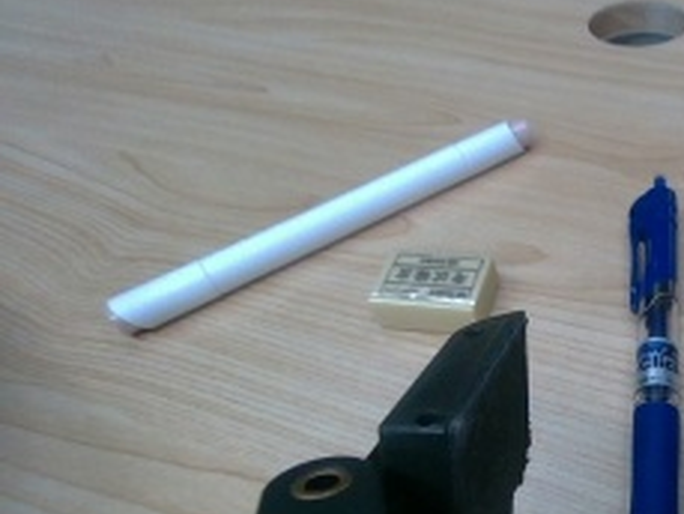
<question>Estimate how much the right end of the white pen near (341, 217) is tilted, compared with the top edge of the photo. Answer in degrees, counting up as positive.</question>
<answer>25</answer>
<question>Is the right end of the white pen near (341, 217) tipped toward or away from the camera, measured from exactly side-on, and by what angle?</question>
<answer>away by 7 deg</answer>
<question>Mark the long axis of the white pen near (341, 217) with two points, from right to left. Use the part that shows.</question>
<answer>(529, 129) and (117, 322)</answer>
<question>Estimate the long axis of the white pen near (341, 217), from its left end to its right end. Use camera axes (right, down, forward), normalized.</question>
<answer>(0.87, -0.48, 0.08)</answer>
